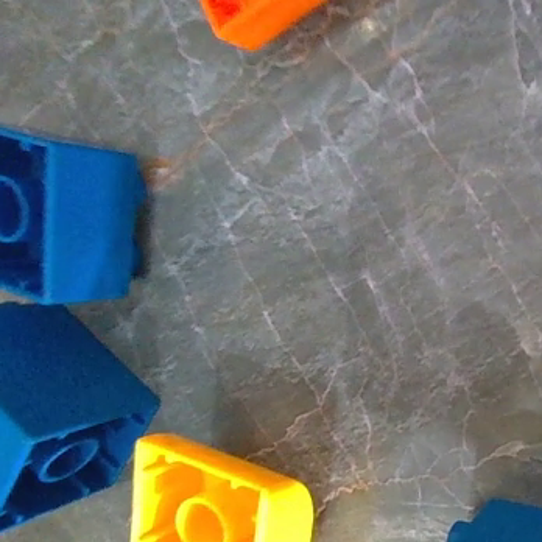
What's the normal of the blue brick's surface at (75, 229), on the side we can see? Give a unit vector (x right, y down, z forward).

[0.77, 0.21, -0.61]

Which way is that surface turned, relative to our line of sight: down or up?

Down.

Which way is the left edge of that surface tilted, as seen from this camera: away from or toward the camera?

Toward the camera.

